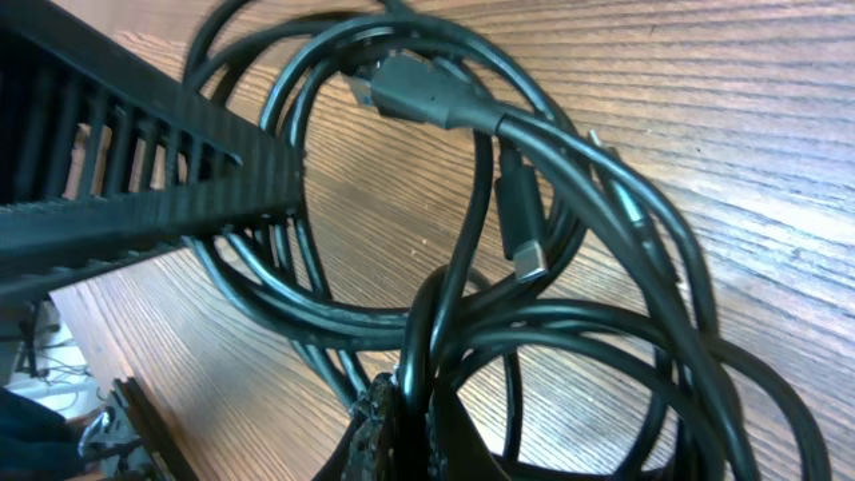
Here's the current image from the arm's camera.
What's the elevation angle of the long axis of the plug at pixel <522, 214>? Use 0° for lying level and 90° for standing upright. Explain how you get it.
Ends: lower <532, 280>; upper <511, 147>
Axis, upper to lower (right, down, forward): (0.06, 0.93, -0.36)
Up: (-0.56, -0.13, -0.82)
Result: 8°

